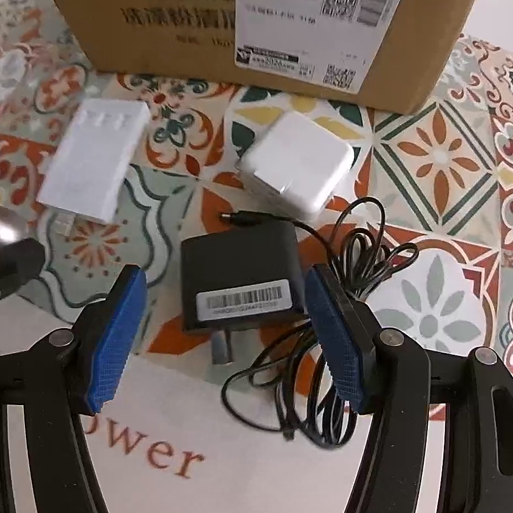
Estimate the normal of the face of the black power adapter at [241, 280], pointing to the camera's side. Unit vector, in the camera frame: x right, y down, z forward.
(-0.15, -0.32, -0.94)

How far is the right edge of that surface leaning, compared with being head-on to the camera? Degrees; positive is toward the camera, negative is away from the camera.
11

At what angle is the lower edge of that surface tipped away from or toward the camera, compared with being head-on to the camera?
toward by 15°

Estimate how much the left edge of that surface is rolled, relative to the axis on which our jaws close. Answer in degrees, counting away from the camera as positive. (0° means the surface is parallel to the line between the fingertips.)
14

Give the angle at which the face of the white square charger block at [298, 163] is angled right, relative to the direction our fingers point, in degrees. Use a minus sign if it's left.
-6

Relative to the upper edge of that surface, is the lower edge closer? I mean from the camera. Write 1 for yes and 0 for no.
1

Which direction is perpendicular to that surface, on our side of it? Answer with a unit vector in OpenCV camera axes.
(0.00, -0.19, -0.98)

